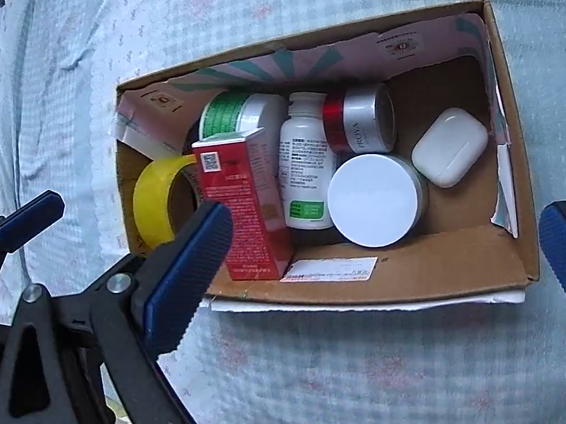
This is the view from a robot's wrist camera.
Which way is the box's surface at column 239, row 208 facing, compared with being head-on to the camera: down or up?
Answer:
Down
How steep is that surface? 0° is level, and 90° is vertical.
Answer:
19°
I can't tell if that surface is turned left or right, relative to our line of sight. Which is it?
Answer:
Left
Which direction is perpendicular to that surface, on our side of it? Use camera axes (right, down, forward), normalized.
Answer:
x=-0.26, y=0.40, z=-0.88
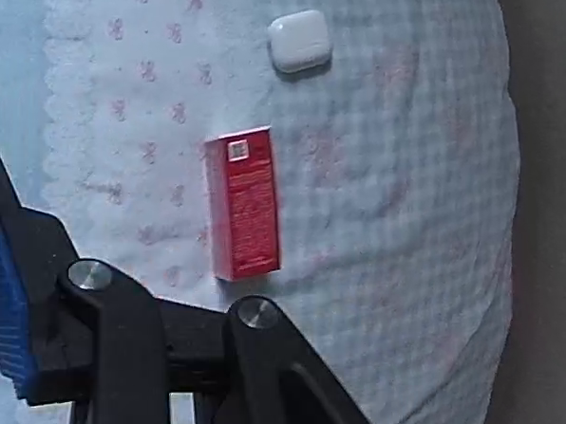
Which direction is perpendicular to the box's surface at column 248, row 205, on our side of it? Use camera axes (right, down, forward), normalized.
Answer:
x=0.41, y=0.05, z=-0.91
